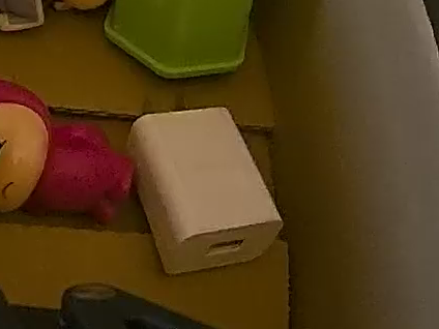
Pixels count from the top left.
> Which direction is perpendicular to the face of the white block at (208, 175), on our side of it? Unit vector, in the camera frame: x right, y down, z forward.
x=0.19, y=-0.56, z=-0.81
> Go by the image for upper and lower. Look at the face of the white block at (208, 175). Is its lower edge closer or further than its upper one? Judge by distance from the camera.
closer
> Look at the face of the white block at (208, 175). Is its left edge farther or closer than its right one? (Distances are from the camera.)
closer
